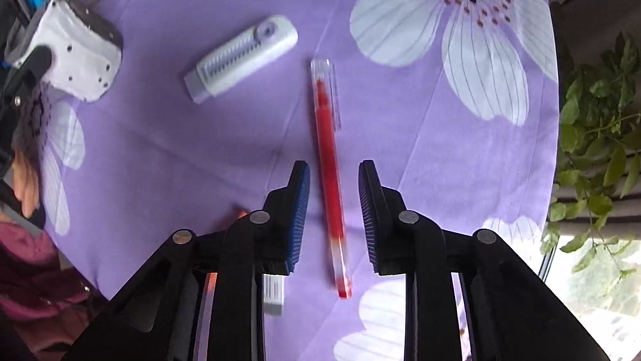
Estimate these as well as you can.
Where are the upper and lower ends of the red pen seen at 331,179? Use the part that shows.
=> 320,58 and 343,298
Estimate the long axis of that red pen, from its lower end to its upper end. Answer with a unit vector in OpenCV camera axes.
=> [-0.09, -1.00, -0.03]
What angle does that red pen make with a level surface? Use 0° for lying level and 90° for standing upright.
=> 0°
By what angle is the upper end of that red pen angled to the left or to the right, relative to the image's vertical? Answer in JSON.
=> {"direction": "left", "degrees": 5}
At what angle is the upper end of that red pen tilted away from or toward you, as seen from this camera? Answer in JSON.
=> {"direction": "toward", "degrees": 2}
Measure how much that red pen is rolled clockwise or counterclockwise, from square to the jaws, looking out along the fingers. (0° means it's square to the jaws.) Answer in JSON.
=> {"direction": "CCW", "degrees": 6}
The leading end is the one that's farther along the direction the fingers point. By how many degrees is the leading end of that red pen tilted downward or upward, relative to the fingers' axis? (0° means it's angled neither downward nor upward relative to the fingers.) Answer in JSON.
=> {"direction": "up", "degrees": 59}
